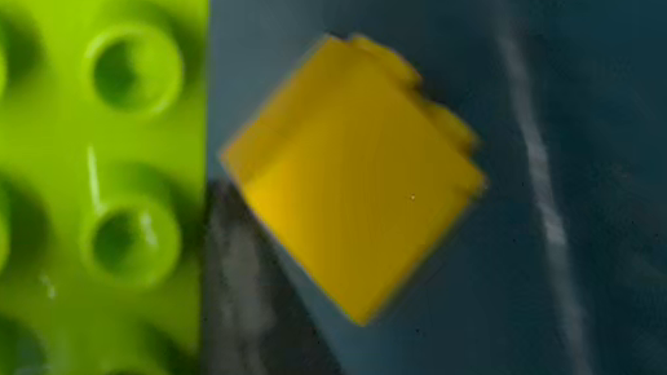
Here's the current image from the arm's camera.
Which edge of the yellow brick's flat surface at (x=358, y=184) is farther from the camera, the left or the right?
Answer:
right
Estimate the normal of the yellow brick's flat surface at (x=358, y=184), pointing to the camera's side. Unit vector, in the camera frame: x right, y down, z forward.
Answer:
x=0.21, y=0.26, z=-0.94
